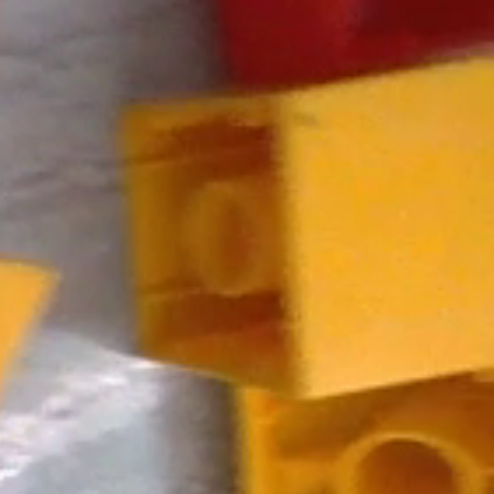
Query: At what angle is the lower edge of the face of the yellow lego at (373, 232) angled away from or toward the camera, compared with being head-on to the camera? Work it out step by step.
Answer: Normal (right, down, forward): x=0.53, y=0.08, z=-0.85
Result: Away by 6 degrees.
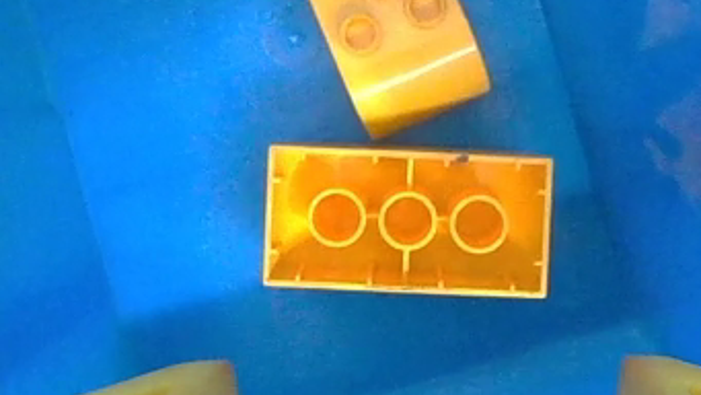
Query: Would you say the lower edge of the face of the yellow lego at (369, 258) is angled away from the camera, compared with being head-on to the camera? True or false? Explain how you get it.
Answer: Normal (right, down, forward): x=-0.12, y=0.09, z=-0.99
Result: True.
